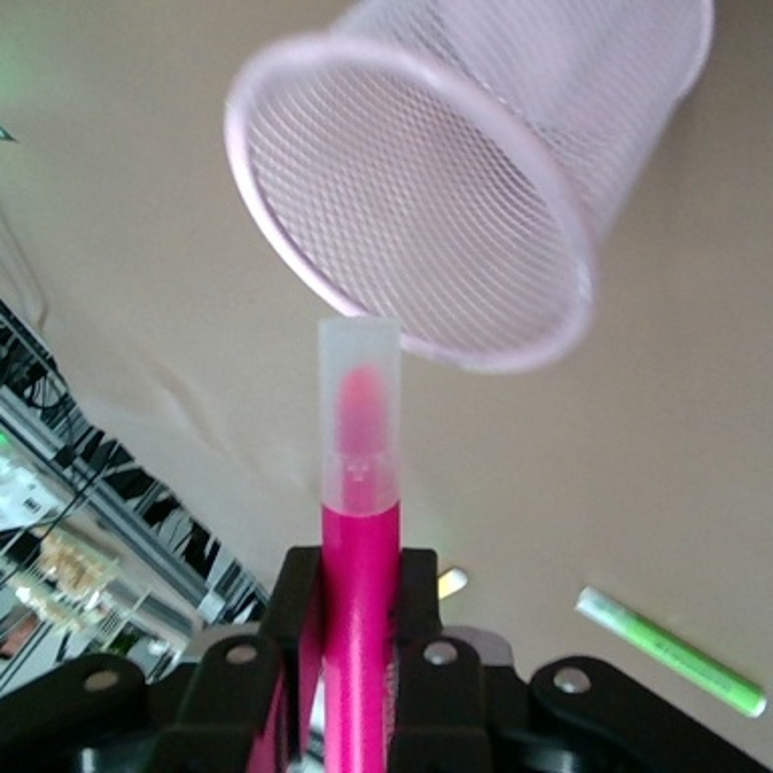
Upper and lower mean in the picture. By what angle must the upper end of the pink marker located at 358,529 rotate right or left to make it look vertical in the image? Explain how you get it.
Ends: upper 362,318; lower 354,772
Result: Turn it 1° left.
